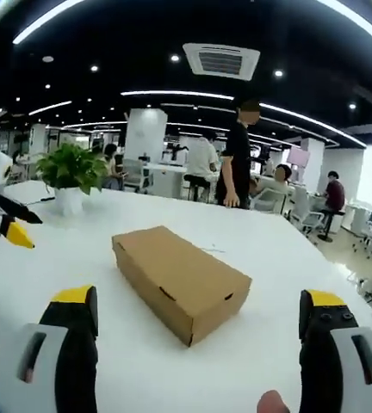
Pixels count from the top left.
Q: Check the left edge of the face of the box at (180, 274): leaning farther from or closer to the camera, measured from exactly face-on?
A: Closer to the camera
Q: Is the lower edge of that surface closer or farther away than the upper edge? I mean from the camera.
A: Closer
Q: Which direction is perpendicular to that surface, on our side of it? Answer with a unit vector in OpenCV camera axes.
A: (0.11, -0.96, -0.26)
